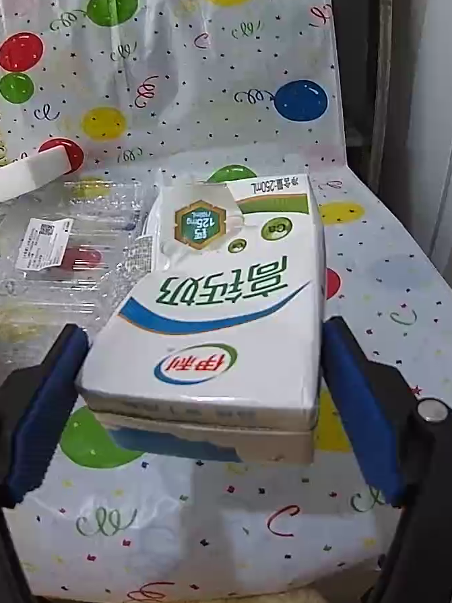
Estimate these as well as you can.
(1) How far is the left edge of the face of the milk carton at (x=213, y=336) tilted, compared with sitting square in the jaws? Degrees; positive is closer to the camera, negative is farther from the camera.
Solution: -10
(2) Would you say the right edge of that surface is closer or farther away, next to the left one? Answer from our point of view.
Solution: Closer
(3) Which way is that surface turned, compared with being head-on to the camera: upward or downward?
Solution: Up
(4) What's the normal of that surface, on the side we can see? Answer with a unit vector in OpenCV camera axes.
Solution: [-0.14, -0.77, -0.62]
